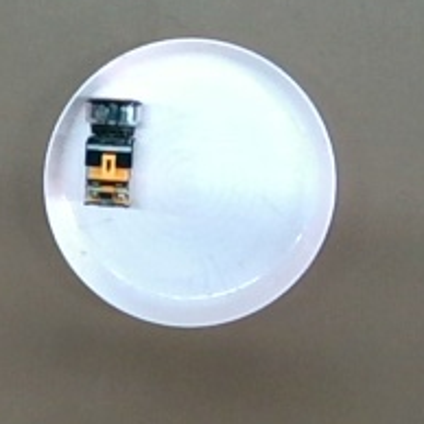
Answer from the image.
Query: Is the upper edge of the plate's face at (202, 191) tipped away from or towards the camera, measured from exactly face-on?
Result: Towards.
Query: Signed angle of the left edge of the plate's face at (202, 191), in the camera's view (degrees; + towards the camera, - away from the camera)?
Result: 0
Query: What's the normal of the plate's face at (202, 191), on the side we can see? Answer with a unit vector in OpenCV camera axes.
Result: x=0.02, y=0.19, z=-0.98
